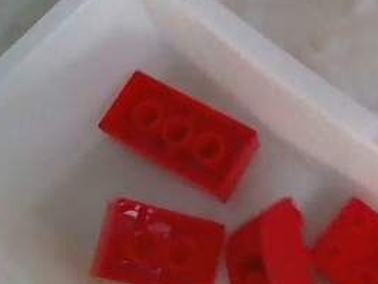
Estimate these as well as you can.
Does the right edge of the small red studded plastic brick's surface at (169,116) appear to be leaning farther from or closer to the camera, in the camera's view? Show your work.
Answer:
Normal (right, down, forward): x=-0.20, y=-0.20, z=-0.96
Result: closer
